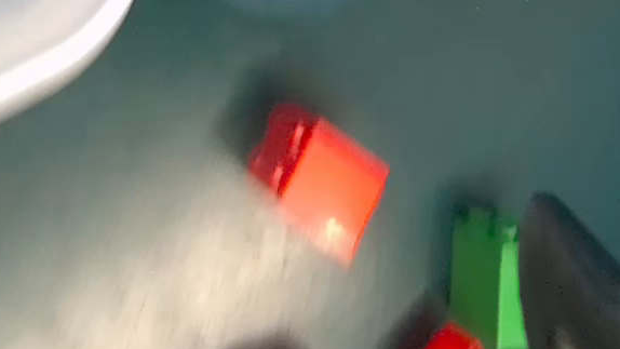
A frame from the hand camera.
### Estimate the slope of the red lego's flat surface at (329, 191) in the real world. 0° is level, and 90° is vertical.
4 degrees.

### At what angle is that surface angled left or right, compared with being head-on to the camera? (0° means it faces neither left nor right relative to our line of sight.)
Right by 26 degrees.

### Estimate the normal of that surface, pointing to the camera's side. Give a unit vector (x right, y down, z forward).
(0.40, 0.30, -0.87)

